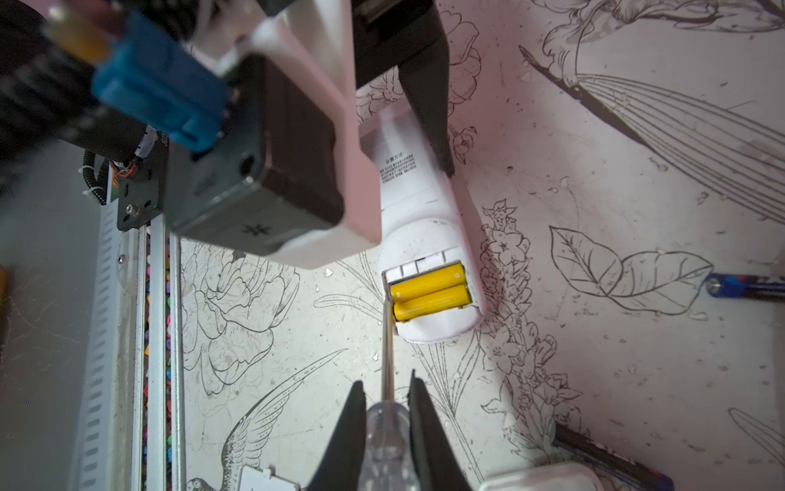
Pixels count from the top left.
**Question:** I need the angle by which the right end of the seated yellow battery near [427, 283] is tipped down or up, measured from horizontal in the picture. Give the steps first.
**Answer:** Ends: right [463, 270]; left [391, 296]
Result: 20 deg up

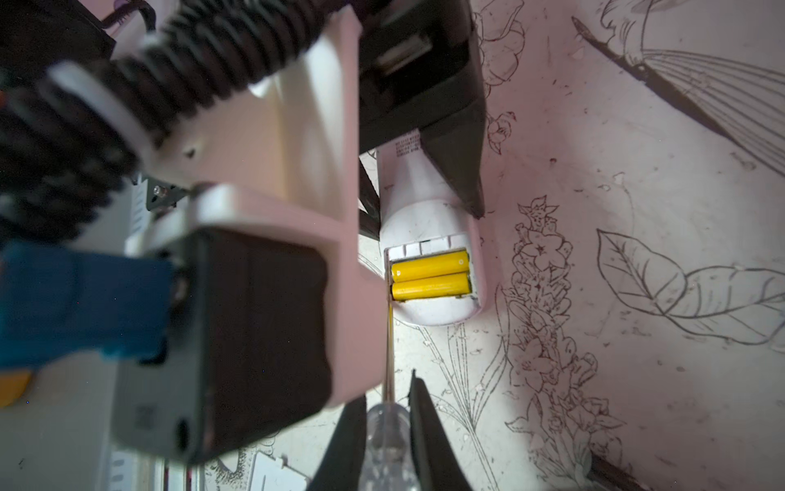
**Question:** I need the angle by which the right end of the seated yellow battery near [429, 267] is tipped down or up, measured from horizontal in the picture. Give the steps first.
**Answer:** Ends: right [469, 260]; left [391, 273]
Result: 10 deg up

